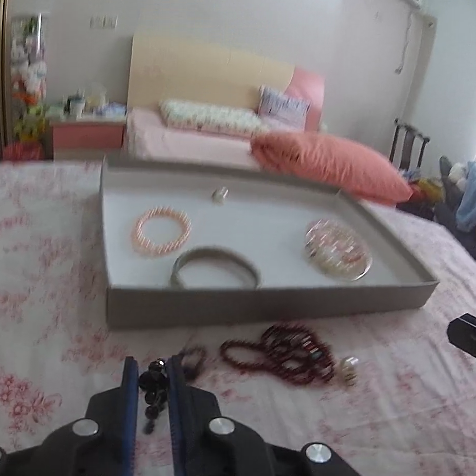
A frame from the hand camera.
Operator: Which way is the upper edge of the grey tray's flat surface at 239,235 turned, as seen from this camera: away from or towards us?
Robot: Away.
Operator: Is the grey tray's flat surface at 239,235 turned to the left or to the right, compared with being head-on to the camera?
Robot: Right.
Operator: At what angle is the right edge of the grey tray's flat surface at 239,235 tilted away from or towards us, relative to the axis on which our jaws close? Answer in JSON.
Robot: {"direction": "away", "degrees": 6}
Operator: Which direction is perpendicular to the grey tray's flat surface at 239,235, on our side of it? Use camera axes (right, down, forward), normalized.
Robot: (0.27, -0.82, -0.51)
